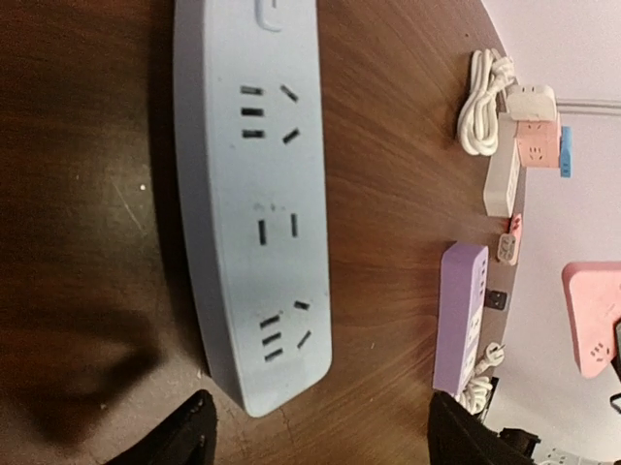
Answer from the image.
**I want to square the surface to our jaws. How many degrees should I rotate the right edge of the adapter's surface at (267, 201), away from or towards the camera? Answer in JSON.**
{"turn": "towards", "degrees": 47}

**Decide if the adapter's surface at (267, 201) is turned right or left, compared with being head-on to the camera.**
Right

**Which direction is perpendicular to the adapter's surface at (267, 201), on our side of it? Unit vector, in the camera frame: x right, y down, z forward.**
[0.71, 0.11, -0.70]

